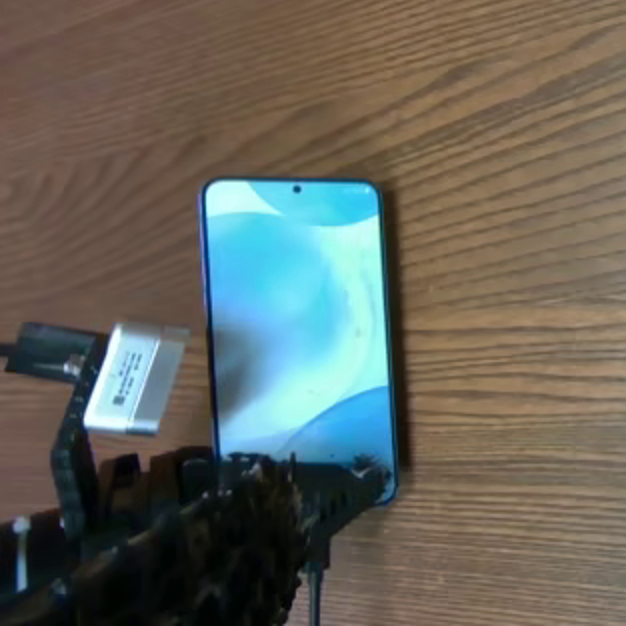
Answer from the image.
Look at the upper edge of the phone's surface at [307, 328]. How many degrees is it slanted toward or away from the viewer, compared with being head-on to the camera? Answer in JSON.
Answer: {"direction": "toward", "degrees": 6}
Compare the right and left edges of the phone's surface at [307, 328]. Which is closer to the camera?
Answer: right
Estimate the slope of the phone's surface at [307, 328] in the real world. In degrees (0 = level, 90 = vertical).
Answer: 25 degrees
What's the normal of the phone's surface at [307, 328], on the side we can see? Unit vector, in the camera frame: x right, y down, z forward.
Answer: [-0.36, 0.08, -0.93]
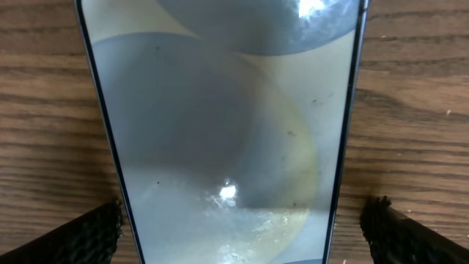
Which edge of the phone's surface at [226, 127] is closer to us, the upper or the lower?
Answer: upper
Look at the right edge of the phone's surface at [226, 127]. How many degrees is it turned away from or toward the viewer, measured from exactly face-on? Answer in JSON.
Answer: {"direction": "toward", "degrees": 2}
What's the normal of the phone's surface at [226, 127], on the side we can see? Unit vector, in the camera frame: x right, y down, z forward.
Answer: [0.00, 0.36, -0.93]
